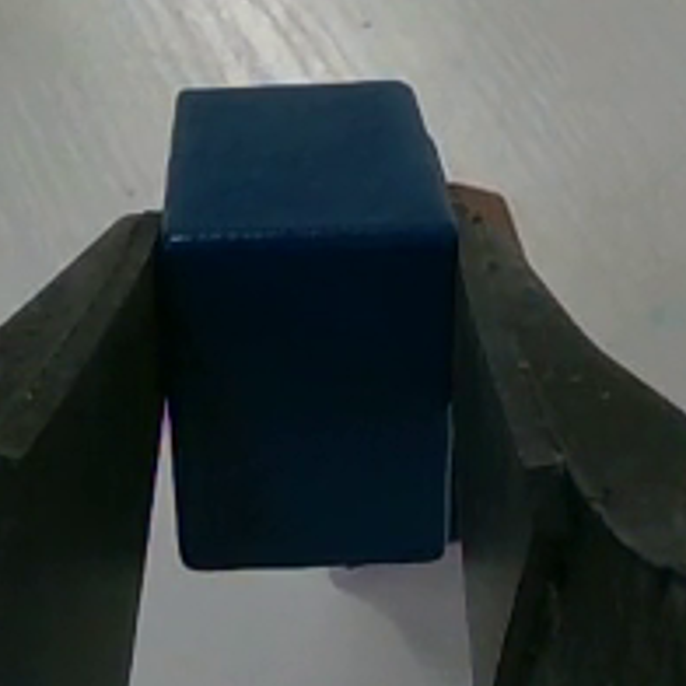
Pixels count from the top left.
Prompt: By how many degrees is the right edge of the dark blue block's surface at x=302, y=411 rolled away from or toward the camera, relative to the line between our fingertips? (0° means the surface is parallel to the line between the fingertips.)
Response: 5 degrees away.

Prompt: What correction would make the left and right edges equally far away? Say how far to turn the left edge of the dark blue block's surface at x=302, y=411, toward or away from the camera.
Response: Turn it 3 degrees away from the camera.

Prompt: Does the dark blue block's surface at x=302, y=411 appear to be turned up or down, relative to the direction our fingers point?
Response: Up.

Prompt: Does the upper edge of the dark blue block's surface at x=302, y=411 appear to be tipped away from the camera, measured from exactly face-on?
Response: No.

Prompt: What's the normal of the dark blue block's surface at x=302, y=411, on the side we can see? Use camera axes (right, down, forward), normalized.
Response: (0.06, 0.56, -0.82)

